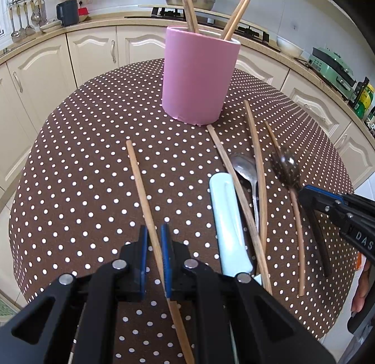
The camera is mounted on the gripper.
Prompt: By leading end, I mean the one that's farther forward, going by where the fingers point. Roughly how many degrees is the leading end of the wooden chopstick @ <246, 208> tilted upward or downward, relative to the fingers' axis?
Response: 42 deg upward

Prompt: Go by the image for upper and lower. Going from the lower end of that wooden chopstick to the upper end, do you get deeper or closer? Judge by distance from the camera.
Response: deeper

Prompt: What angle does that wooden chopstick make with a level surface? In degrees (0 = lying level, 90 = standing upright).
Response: 3 deg

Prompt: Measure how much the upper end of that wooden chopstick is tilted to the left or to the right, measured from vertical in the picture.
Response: 19 deg to the left

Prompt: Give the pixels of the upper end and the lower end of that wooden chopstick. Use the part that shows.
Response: <208, 124> and <268, 295>

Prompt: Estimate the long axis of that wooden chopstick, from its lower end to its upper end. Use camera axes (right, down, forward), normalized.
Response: [-0.22, -0.82, 0.53]

